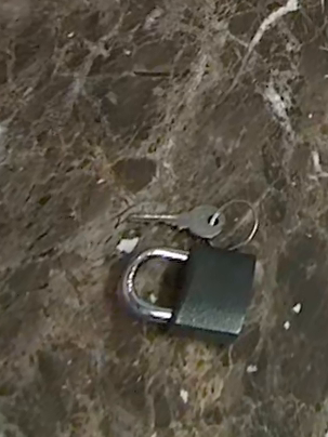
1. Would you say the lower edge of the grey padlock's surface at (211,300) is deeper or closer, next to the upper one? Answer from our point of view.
Closer.
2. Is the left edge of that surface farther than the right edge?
Nope.
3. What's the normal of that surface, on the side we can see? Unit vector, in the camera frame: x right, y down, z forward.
[0.34, -0.41, -0.85]
